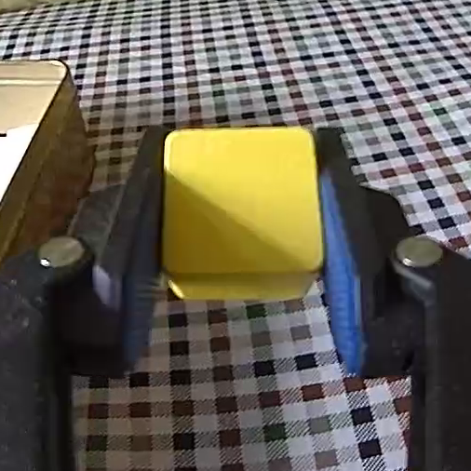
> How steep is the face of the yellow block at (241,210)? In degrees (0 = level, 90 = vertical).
29 deg
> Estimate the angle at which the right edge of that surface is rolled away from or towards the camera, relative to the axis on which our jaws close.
5 deg towards
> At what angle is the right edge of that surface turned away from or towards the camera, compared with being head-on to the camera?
4 deg towards
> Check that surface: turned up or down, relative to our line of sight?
Up
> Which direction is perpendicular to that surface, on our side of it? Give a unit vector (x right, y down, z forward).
(-0.07, -0.21, -0.97)
